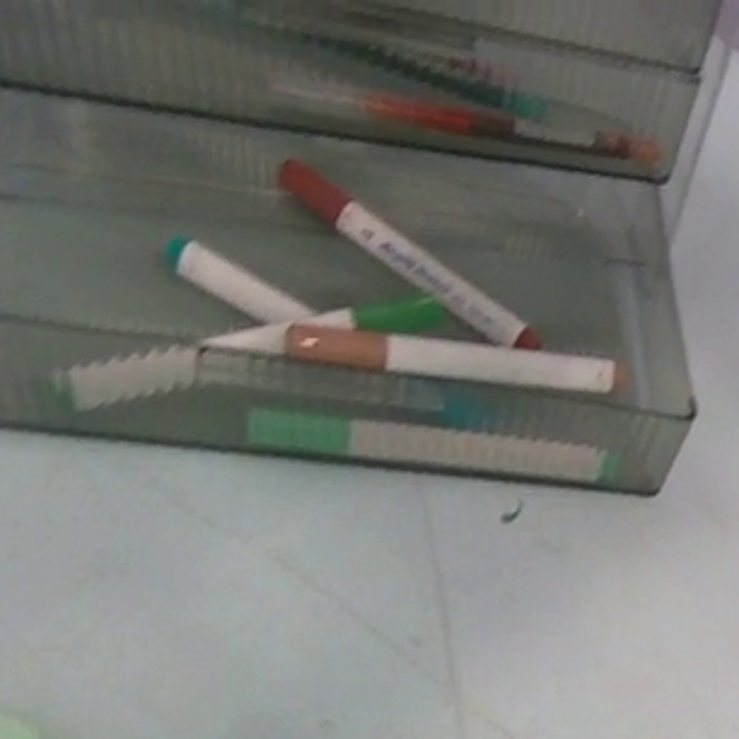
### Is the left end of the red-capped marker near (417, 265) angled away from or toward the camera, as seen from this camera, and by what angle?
27° away from the camera

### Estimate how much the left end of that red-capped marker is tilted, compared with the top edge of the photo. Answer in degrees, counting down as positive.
-36

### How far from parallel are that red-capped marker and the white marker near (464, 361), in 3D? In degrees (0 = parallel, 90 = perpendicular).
52°

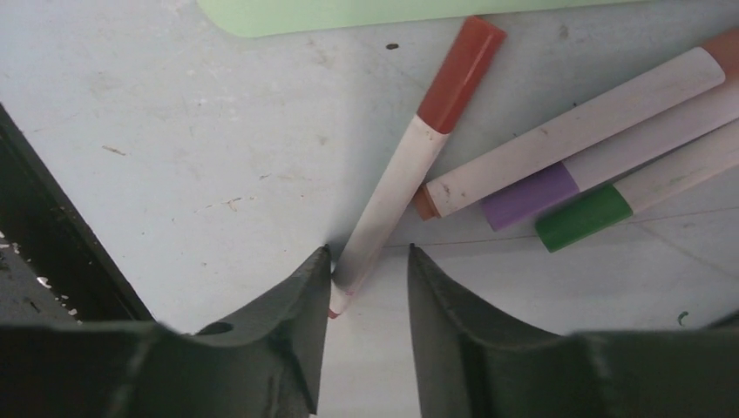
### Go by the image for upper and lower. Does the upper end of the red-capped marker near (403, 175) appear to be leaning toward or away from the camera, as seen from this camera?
toward the camera

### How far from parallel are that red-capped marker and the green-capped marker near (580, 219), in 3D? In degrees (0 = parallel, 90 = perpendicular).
26°

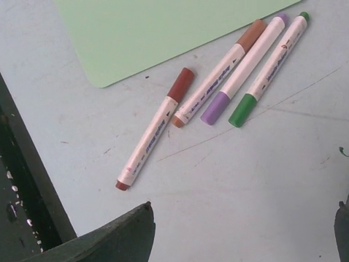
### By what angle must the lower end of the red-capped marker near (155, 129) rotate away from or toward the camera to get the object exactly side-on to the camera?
turn it 2° away from the camera

